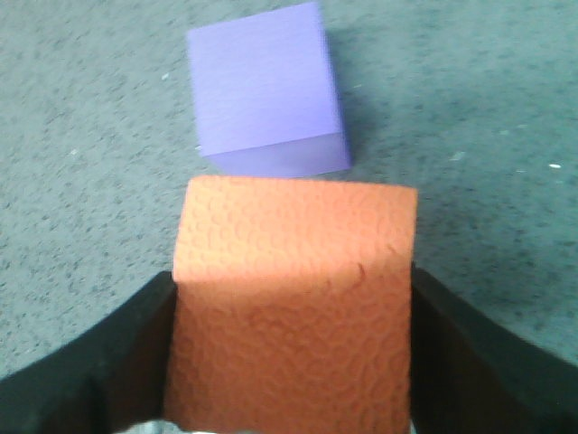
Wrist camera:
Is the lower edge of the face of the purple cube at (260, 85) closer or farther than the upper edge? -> closer
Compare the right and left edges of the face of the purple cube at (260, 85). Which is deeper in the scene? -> the left edge
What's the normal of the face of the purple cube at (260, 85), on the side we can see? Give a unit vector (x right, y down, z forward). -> (-0.24, -0.15, -0.96)
